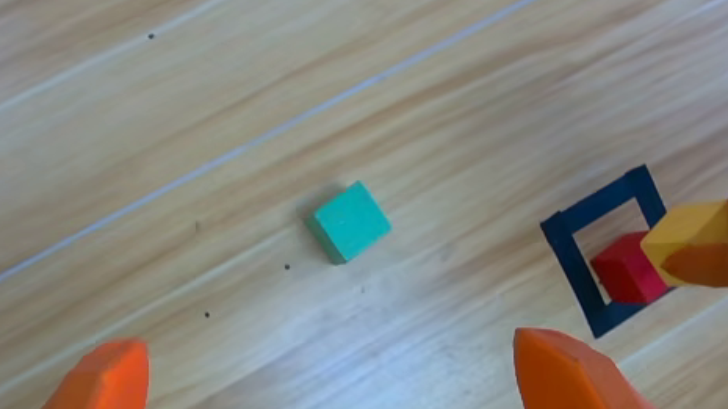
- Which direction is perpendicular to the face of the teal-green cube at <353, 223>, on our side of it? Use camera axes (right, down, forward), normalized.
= (0.24, -0.14, -0.96)
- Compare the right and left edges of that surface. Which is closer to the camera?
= the left edge
